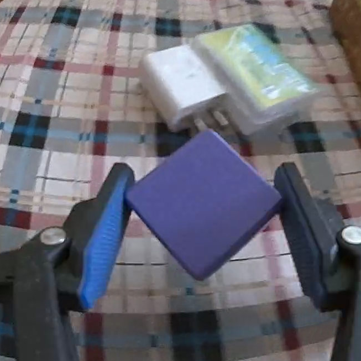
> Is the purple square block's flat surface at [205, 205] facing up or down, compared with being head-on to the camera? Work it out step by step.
Normal (right, down, forward): [-0.06, -0.35, -0.93]
Result: up
